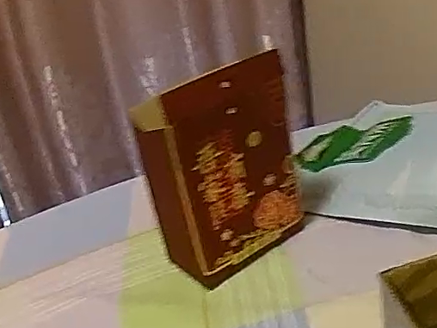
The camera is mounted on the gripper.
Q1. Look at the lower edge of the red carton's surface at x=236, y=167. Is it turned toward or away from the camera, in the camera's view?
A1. Away from the camera

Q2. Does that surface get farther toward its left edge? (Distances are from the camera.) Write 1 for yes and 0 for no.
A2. 0

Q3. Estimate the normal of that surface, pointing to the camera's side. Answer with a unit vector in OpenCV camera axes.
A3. [0.53, 0.27, -0.80]

